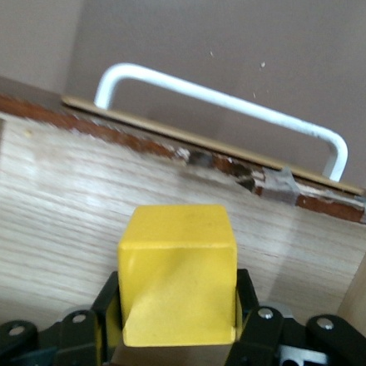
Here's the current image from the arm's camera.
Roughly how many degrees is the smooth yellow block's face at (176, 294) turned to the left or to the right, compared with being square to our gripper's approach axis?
0°
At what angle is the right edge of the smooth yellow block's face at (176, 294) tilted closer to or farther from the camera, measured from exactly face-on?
closer to the camera by 4°
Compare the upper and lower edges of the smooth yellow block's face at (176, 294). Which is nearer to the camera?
the upper edge
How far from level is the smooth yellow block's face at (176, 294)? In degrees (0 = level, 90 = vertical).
7°
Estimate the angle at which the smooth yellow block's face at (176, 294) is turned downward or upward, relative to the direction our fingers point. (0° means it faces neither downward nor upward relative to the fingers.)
downward by 2°
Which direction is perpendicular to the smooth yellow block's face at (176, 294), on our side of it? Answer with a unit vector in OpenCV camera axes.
[-0.04, 0.20, -0.98]
